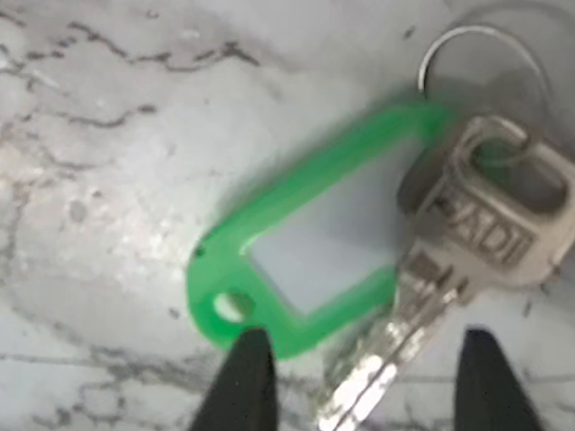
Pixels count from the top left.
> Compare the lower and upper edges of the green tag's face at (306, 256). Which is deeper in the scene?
the lower edge
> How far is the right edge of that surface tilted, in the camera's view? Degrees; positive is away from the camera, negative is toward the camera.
-11
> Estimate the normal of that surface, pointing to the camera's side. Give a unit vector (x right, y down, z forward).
x=-0.18, y=0.42, z=-0.89
